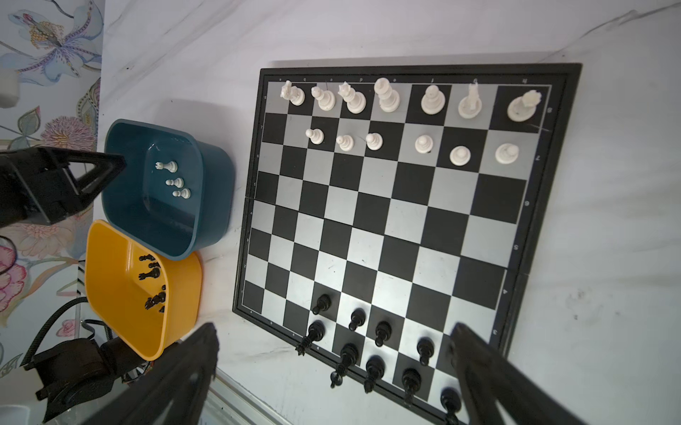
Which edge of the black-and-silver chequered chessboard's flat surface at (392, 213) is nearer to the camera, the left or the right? the right edge
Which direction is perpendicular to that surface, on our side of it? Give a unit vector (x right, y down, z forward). [-0.39, 0.08, -0.92]
